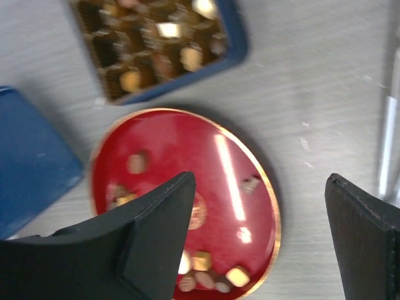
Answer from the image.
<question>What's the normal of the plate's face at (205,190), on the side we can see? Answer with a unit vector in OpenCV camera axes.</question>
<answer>(-0.46, 0.25, -0.85)</answer>
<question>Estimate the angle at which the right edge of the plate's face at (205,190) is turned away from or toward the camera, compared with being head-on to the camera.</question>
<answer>Toward by 28 deg</answer>
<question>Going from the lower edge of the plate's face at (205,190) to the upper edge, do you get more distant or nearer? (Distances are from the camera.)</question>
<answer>Nearer</answer>
